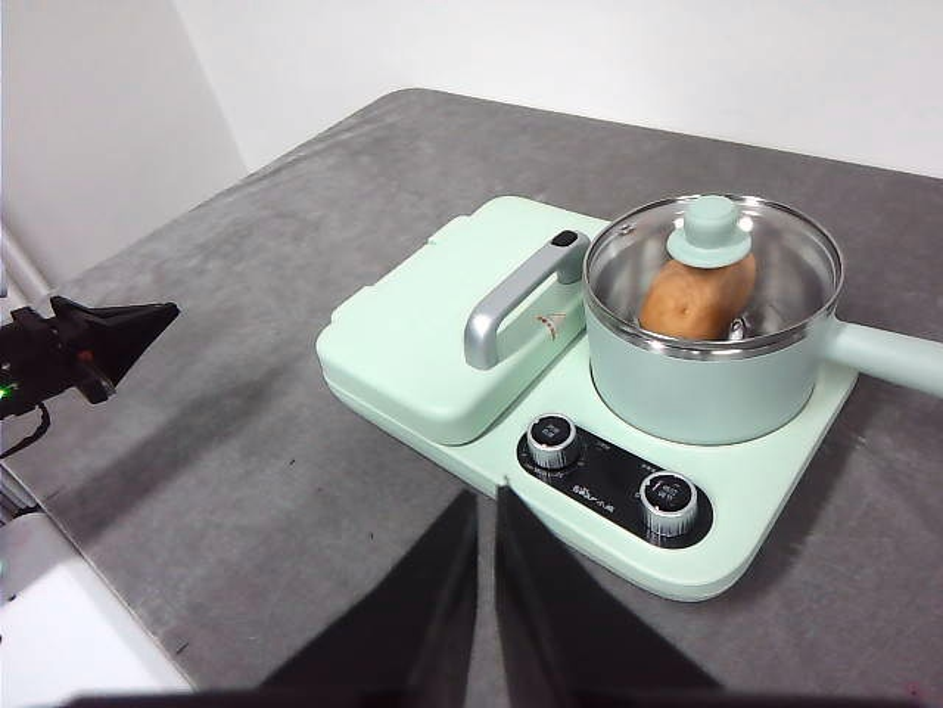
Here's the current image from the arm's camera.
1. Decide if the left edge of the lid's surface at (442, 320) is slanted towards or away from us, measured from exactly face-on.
away
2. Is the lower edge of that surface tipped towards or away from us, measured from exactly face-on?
towards
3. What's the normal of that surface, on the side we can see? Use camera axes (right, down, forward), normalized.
[-0.18, -0.70, -0.69]
